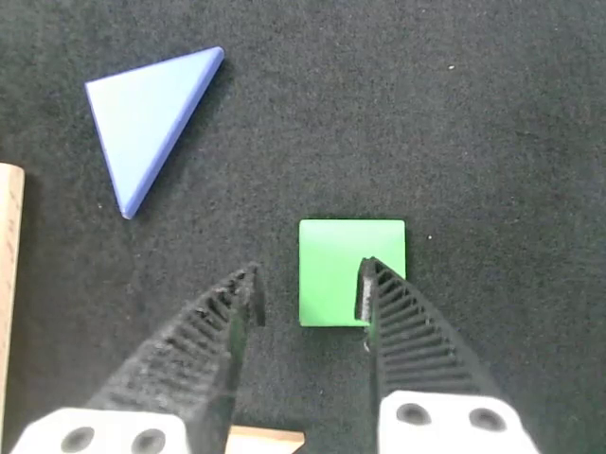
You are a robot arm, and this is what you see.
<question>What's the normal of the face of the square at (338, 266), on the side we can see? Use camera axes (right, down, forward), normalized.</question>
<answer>x=0.04, y=-0.07, z=-1.00</answer>
